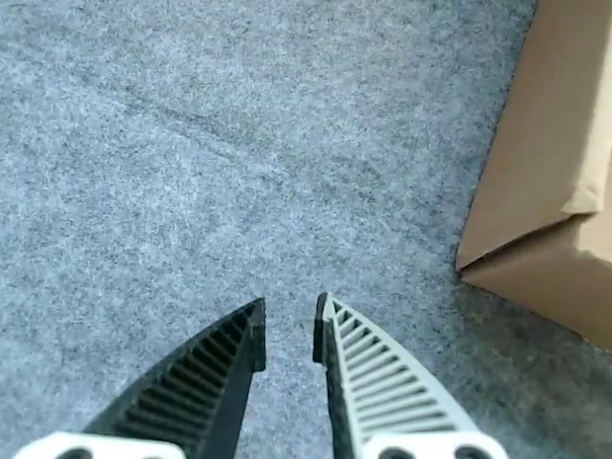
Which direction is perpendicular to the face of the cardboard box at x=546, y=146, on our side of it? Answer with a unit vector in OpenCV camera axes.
(-0.92, -0.40, 0.01)
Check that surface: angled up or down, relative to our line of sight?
Up.
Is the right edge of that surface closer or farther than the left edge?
Closer.
